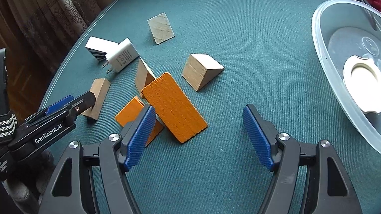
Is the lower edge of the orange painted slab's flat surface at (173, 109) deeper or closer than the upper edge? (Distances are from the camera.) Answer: deeper
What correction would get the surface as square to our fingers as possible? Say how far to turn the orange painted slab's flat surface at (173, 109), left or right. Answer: turn it left by 15 degrees
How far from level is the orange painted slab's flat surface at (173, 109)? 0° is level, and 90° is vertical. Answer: 42 degrees
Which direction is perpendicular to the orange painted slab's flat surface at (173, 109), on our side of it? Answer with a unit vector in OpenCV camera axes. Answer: x=0.18, y=0.15, z=-0.97
